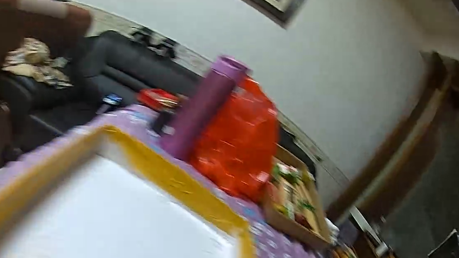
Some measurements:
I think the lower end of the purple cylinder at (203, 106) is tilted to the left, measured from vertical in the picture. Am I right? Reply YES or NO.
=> YES
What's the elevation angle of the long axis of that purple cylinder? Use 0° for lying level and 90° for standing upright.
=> 81 degrees.
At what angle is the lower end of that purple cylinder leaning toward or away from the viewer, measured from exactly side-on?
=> Toward by 1 degree.
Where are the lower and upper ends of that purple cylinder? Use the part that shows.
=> (171, 155) and (235, 58)
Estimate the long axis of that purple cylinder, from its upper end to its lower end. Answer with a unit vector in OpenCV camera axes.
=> [-0.57, 0.82, 0.01]
